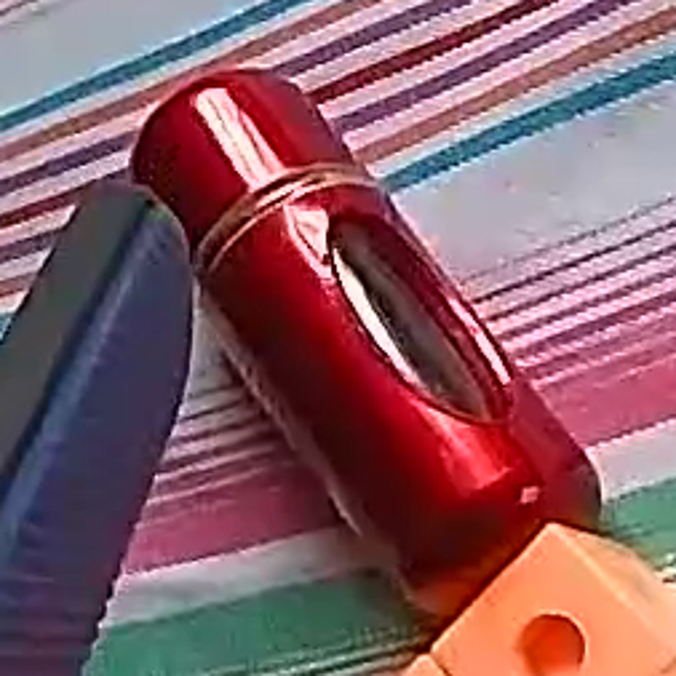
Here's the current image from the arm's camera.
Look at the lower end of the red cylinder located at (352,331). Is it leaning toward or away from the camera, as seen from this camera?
Toward the camera.
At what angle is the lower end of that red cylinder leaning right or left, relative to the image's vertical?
Right by 34°.
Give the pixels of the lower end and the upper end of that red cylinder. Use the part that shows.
(520,572) and (192,82)
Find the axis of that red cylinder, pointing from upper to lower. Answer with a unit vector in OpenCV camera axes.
x=0.50, y=0.77, z=-0.40
